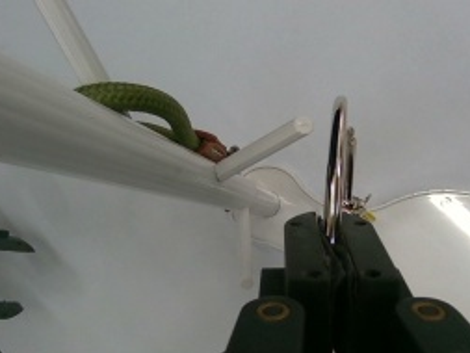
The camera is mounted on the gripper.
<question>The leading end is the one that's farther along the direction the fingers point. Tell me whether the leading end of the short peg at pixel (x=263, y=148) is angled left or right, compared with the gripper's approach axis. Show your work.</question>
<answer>Ends: left (x=215, y=175); right (x=311, y=121)
Axis, right to left (right, down, forward): [-0.60, 0.32, 0.73]
Fingers: [0.13, -0.20, 0.97]
Result: Left</answer>
